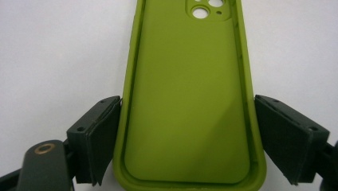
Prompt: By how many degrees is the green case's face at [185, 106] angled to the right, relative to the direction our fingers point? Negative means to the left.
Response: 0

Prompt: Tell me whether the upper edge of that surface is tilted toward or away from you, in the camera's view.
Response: Away from me

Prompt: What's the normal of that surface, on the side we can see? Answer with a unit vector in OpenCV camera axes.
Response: [0.00, -0.37, -0.93]

